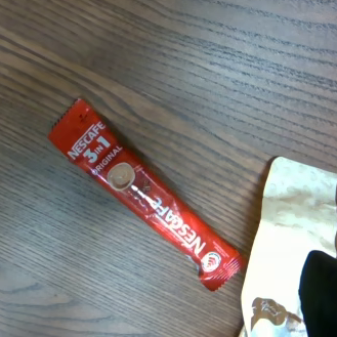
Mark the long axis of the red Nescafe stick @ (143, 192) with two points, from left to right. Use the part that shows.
(59, 119) and (235, 273)
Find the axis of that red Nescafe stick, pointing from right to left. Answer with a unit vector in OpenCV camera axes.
x=-0.71, y=-0.65, z=-0.26
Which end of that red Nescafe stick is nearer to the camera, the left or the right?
Left.
